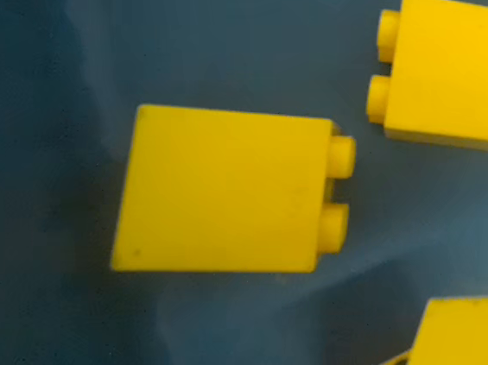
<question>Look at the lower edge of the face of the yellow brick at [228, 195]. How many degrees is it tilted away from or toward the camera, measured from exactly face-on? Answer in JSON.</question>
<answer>{"direction": "away", "degrees": 2}</answer>
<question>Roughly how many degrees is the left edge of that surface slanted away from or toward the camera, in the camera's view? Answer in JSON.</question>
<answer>{"direction": "away", "degrees": 11}</answer>
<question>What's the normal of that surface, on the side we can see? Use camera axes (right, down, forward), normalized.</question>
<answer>(-0.17, 0.03, -0.99)</answer>
